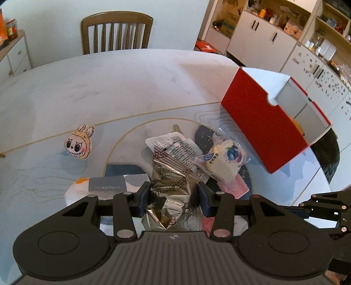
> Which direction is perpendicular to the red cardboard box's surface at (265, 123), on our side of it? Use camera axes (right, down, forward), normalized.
[-0.88, 0.22, -0.41]
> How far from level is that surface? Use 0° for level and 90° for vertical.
89 degrees
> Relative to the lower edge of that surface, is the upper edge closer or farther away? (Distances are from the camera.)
Closer
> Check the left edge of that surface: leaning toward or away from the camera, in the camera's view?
Away
